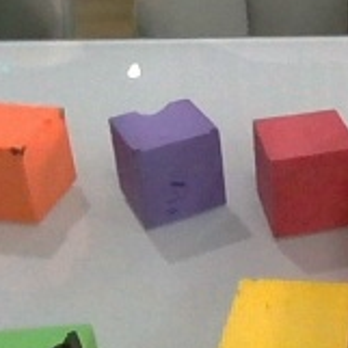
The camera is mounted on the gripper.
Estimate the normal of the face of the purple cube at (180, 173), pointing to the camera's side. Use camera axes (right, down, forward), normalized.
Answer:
[0.34, 0.48, -0.81]
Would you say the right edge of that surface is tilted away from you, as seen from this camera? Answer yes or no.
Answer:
Yes
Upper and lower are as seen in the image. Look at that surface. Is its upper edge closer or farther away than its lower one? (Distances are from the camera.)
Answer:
Closer
